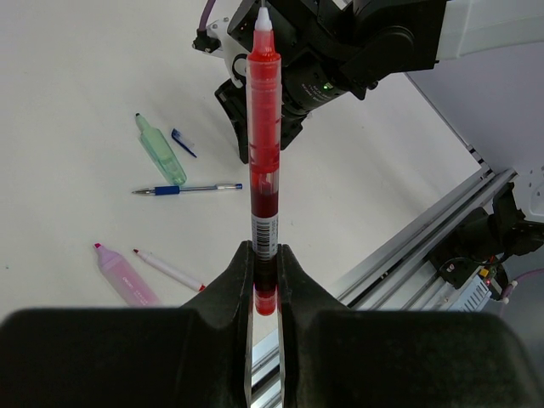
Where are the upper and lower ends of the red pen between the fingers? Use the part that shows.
(263, 7) and (266, 314)

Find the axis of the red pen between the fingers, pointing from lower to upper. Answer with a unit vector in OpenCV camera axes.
(0.00, -0.83, -0.56)

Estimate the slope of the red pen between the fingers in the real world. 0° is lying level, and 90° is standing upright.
55 degrees

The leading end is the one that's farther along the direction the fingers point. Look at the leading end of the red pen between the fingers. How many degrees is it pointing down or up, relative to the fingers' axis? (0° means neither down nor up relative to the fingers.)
up by 75 degrees

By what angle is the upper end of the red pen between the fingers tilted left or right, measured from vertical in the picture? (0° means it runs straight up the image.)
left by 1 degree

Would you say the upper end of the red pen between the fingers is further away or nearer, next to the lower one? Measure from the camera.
nearer

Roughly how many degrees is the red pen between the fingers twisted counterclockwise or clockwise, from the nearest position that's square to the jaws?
0 degrees

